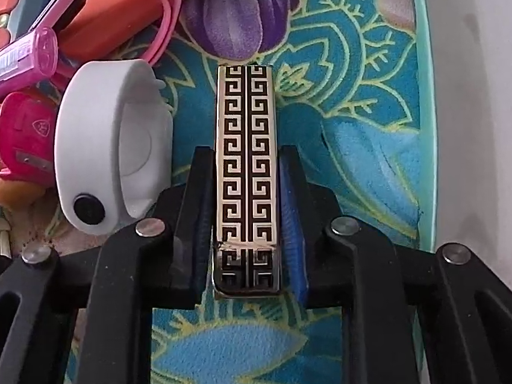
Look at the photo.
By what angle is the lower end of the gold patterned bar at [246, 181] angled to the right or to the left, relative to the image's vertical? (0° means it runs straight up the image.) 2 deg right
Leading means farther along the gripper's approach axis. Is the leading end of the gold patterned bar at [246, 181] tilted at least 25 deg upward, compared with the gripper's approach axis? Yes
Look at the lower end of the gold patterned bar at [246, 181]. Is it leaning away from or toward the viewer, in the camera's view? Toward
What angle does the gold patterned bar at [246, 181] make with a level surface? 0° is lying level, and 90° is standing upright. 2 deg
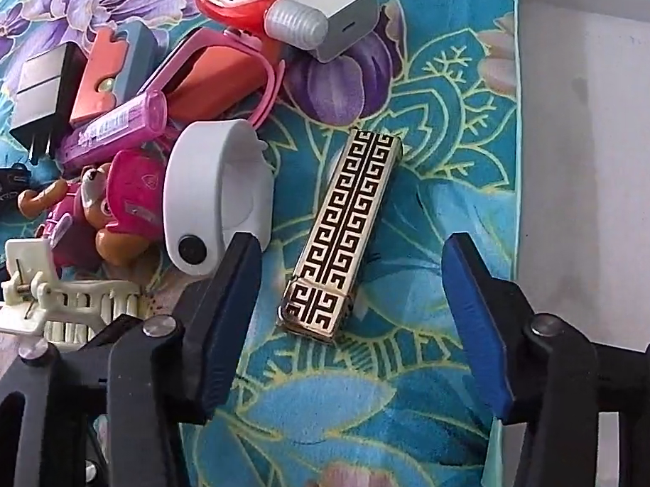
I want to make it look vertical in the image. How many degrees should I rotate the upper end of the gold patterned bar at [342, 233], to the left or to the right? Turn it 18 deg left
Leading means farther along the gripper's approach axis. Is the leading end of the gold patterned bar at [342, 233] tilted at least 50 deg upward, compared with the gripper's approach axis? No
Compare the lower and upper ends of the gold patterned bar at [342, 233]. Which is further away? Upper
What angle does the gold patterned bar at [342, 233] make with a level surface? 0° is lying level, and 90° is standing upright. 3 deg
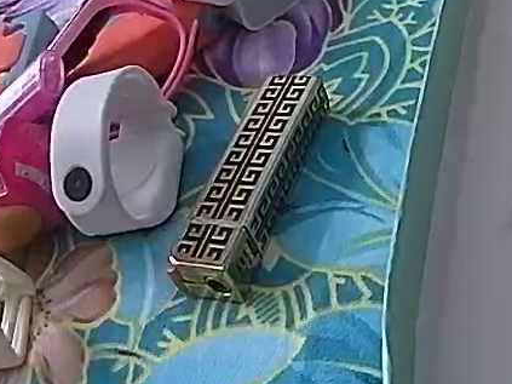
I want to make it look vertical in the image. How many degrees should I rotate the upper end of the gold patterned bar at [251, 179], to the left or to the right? Turn it 25 deg left
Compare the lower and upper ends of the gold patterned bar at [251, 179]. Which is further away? Upper
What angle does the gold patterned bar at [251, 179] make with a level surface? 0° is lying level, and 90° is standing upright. 2 deg
